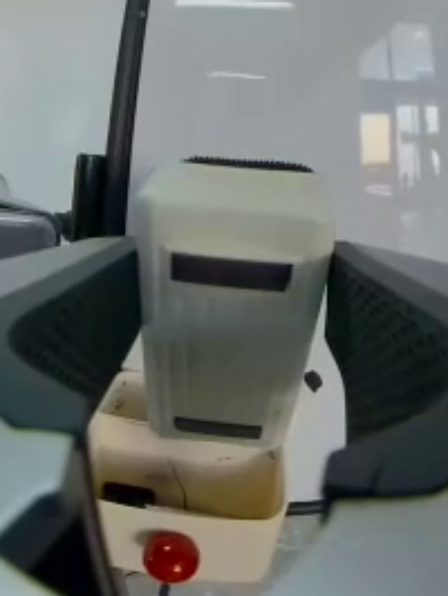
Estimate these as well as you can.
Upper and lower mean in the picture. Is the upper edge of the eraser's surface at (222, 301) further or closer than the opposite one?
closer
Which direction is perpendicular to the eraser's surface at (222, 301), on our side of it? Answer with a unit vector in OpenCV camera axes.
x=-0.07, y=0.63, z=-0.77
